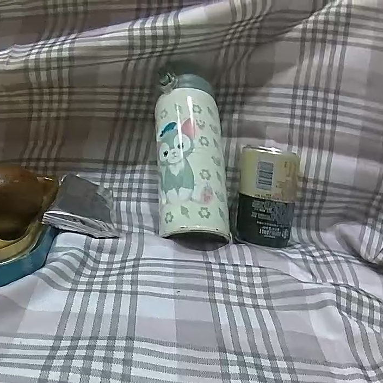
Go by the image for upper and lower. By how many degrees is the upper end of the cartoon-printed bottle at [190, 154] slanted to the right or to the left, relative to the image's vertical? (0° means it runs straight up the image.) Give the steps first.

Ends: upper [180, 62]; lower [196, 247]
Result: 5° to the left.

